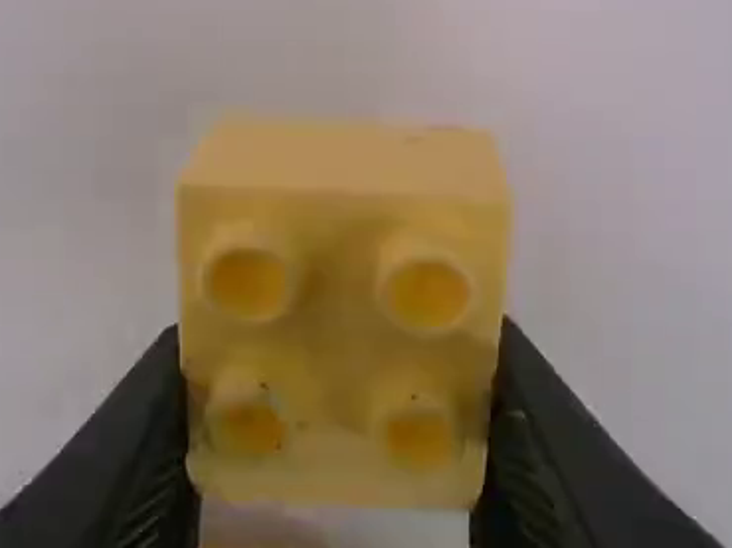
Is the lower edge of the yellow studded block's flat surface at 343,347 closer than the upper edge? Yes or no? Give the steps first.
Normal (right, down, forward): [0.01, 0.39, -0.92]
Result: No
